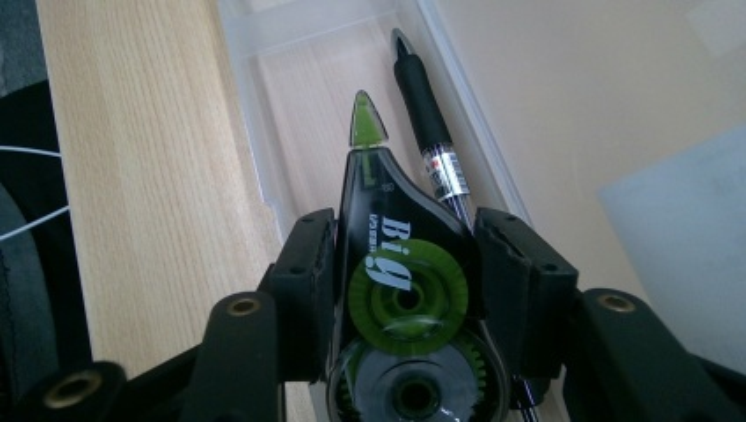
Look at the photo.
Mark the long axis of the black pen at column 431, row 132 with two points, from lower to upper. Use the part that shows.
column 467, row 228 and column 393, row 29
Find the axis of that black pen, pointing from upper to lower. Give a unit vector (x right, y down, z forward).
x=0.28, y=0.92, z=-0.27
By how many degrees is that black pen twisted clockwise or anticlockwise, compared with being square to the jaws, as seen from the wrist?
19° anticlockwise.
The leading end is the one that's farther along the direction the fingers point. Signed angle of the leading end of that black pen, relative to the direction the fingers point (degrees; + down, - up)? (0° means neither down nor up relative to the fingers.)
-56
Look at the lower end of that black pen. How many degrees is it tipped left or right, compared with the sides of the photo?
20° right.
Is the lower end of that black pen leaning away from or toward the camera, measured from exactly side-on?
Toward the camera.
